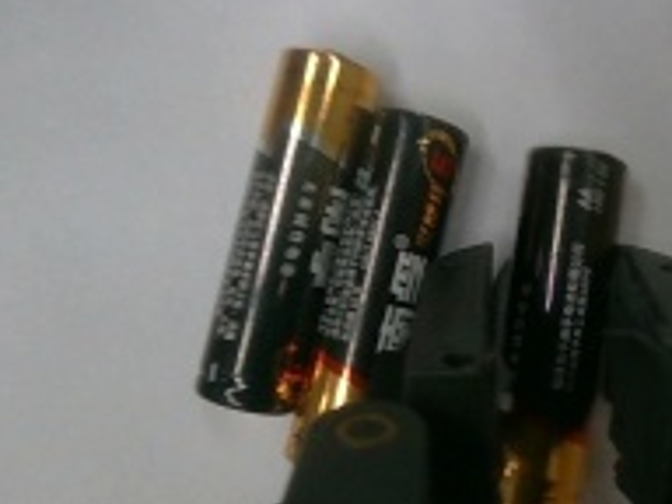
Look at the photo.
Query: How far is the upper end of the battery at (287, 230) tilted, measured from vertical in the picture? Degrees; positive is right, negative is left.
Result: 16
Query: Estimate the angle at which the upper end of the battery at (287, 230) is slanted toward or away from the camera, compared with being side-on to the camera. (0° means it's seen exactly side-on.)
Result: 2 degrees away
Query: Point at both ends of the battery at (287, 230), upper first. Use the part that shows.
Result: (338, 54) and (237, 408)
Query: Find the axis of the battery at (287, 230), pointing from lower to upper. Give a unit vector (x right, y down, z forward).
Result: [0.27, -0.96, 0.02]
